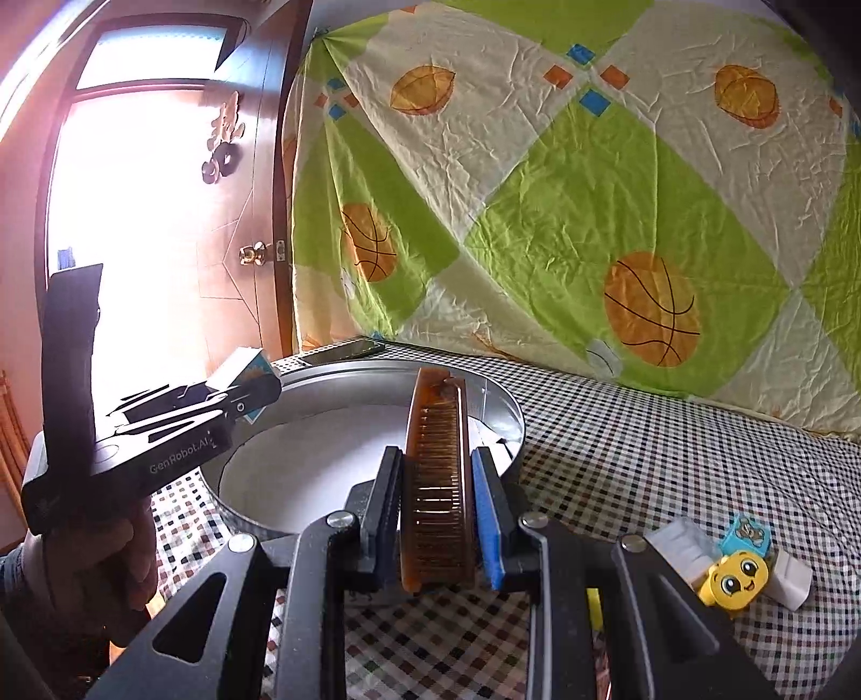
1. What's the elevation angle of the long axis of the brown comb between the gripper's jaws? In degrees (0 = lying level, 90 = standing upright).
21°.
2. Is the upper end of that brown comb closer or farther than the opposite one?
Farther.
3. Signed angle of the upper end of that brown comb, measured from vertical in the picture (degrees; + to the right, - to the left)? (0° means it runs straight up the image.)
1
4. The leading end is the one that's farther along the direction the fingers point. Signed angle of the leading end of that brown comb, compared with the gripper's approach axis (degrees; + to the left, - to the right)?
-1
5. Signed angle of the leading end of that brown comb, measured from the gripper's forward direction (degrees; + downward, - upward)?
-27
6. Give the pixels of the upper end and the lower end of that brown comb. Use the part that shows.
column 440, row 367 and column 436, row 593
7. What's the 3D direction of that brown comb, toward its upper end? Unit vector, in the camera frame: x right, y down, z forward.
x=0.03, y=-0.62, z=0.78
